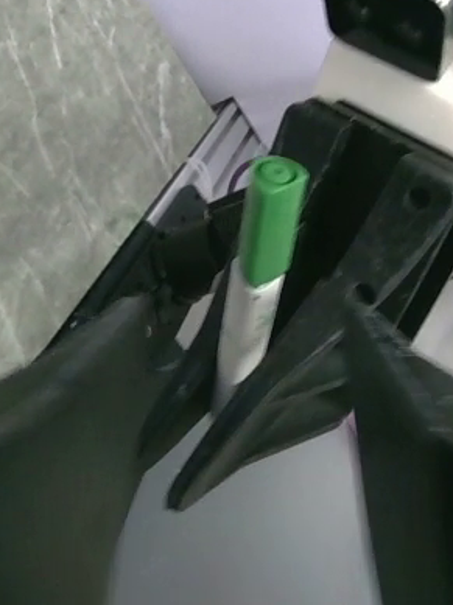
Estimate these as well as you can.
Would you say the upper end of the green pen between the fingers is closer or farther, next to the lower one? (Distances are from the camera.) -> Closer
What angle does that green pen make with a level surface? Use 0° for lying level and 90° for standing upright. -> 42 degrees
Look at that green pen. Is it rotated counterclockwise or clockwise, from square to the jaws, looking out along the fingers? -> CW
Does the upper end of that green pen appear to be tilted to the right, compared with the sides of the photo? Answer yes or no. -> Yes
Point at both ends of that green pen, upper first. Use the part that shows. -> (286, 158) and (224, 411)
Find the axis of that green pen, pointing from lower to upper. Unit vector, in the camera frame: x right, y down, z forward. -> x=0.12, y=-0.60, z=-0.79
